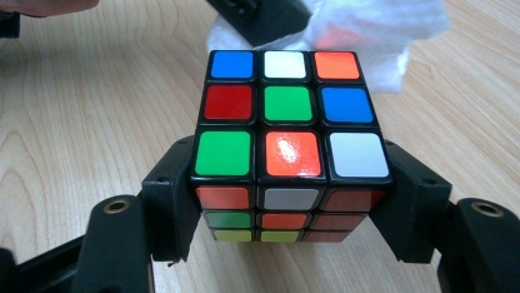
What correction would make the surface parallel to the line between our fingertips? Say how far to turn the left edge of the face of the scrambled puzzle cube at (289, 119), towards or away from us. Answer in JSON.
{"turn": "away", "degrees": 1}
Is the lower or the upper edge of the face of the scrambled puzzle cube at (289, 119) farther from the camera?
Upper.
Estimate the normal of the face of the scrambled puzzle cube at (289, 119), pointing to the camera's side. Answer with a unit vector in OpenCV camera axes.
[0.04, -0.53, -0.85]
